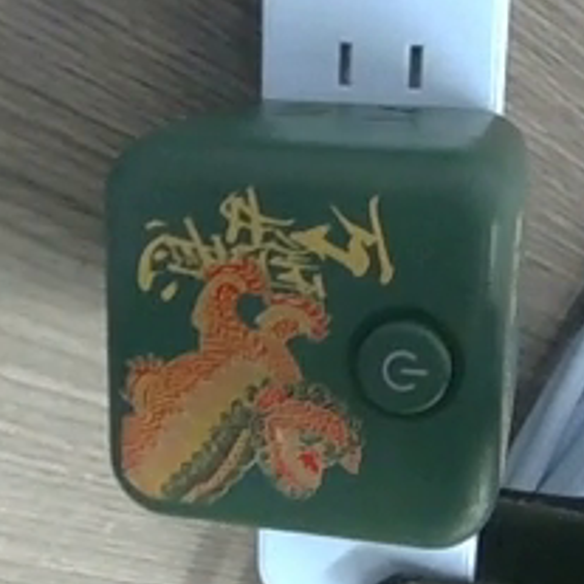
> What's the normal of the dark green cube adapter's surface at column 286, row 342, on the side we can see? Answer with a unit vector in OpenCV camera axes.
(-0.23, 0.21, -0.95)
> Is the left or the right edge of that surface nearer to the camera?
Right
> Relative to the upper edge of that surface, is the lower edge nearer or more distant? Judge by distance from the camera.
More distant
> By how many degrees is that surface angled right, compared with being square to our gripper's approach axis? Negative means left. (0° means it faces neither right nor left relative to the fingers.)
-17
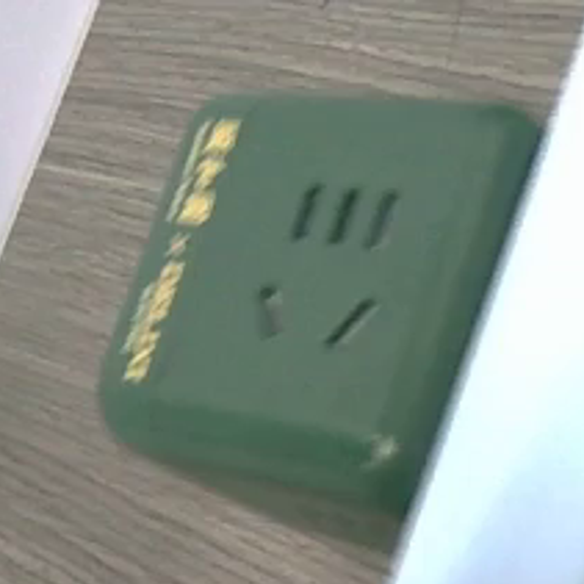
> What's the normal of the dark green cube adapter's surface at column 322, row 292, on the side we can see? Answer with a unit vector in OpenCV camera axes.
(-0.62, -0.43, -0.66)
